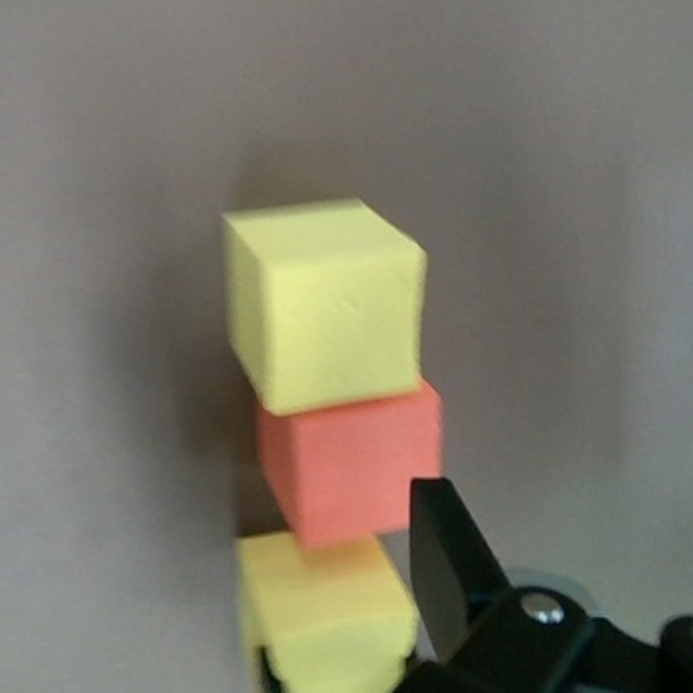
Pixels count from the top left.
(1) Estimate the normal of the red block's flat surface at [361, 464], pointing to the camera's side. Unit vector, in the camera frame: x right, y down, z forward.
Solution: x=0.34, y=0.42, z=-0.84
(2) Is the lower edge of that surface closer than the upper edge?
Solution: No
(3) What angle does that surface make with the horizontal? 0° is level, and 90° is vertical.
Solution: 1 deg
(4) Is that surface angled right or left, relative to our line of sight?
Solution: Right
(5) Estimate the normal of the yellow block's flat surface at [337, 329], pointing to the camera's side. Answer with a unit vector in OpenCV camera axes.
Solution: x=0.33, y=0.36, z=-0.87
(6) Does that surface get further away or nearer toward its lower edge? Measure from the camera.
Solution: Further away
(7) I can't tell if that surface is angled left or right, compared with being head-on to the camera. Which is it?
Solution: Right
